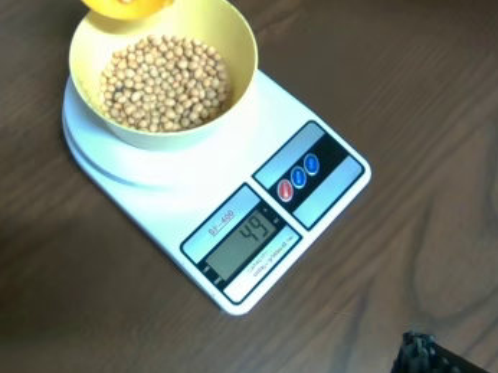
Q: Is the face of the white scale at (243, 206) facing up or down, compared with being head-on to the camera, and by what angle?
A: 17 degrees up
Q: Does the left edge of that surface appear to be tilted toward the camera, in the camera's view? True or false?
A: True
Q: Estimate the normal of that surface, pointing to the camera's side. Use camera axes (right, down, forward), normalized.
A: (0.21, -0.33, -0.92)
